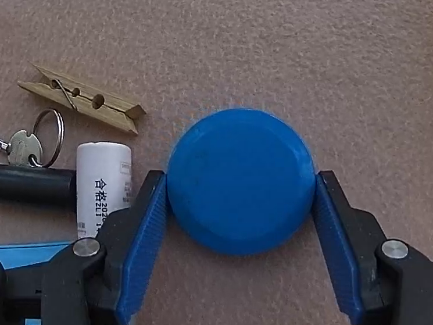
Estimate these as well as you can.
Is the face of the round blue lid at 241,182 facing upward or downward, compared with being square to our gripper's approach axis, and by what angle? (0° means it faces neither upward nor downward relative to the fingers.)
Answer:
Up by 28°
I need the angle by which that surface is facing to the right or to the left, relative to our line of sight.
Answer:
Left by 2°
